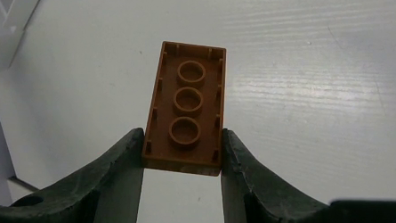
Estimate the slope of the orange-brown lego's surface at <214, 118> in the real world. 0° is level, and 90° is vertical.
65 deg

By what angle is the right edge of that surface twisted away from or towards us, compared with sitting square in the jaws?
4 deg away

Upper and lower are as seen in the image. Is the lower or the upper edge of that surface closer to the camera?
lower

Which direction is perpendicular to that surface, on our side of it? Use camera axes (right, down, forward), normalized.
[0.06, -0.50, -0.86]

